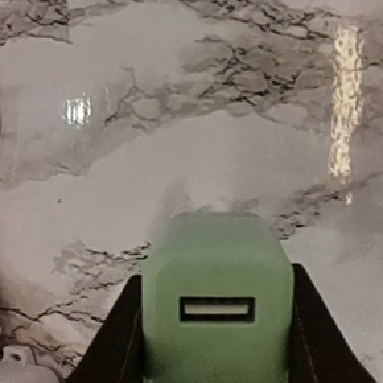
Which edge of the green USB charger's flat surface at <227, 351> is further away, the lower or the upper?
Lower.
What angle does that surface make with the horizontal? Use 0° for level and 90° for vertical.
21°.
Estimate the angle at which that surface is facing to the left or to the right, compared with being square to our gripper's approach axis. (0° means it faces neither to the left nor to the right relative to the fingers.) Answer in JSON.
{"direction": "left", "degrees": 1}
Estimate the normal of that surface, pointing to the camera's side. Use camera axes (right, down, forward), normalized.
x=-0.04, y=0.19, z=-0.98
